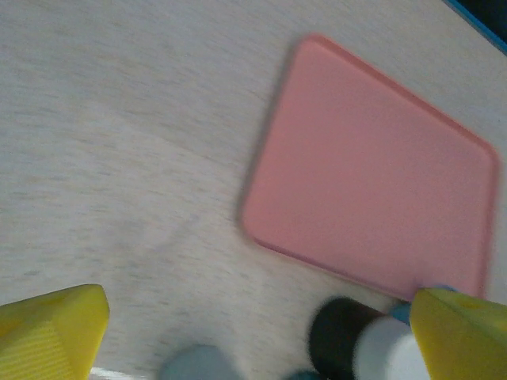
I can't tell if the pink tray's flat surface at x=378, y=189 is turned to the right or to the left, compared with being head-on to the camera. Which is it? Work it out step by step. Normal (right, down, forward): [0.37, -0.12, -0.92]
Result: right
